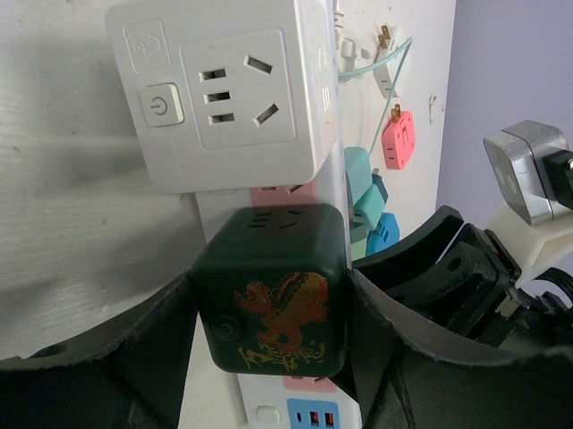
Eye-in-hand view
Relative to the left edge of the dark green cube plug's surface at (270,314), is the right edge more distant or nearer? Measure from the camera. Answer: nearer
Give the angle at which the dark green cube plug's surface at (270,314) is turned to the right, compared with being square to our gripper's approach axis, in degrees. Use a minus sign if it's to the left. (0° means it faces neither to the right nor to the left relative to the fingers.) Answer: -10
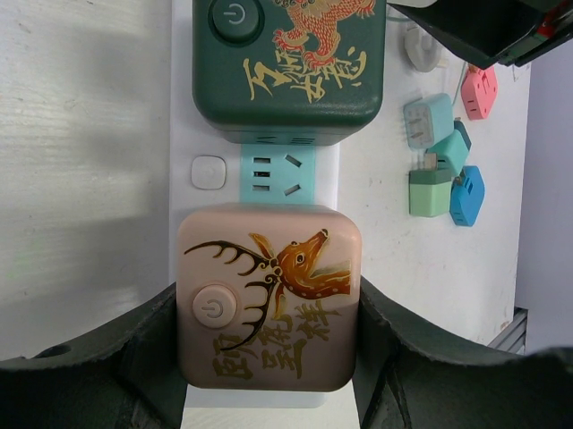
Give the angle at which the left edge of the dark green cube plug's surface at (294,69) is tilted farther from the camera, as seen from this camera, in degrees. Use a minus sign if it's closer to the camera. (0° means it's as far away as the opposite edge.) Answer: -3
